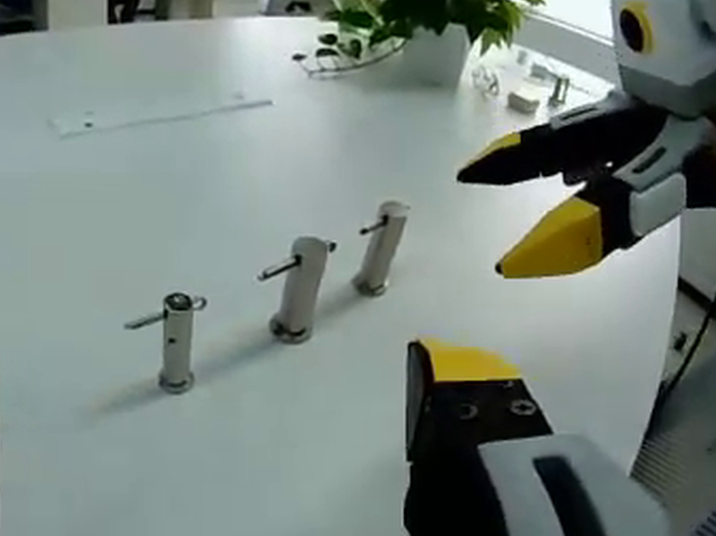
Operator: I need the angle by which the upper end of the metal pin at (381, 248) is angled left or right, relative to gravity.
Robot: 1° left
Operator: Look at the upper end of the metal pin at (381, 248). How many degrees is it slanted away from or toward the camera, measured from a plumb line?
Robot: 3° away
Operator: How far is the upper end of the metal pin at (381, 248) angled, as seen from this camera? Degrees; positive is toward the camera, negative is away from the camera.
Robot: 31
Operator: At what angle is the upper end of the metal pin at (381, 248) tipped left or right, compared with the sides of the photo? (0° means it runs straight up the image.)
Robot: 18° right
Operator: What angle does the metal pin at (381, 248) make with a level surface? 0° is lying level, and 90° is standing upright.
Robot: 86°
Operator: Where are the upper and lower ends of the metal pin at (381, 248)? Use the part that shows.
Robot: (396, 202) and (365, 295)
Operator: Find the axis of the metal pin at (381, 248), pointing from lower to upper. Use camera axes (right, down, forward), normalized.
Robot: x=0.25, y=-0.79, z=-0.56
